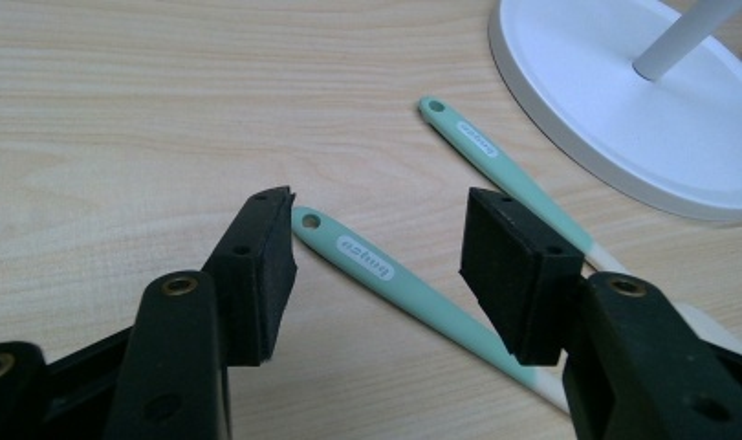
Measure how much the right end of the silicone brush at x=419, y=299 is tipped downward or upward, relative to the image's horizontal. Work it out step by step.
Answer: Ends: right x=571, y=404; left x=292, y=212
Result: 35° down
